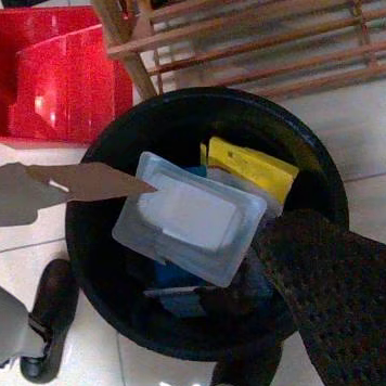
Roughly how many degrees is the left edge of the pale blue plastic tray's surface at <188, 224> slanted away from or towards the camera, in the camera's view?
Away by 2°.

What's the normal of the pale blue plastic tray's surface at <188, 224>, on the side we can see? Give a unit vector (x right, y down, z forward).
(-0.02, -0.05, -1.00)

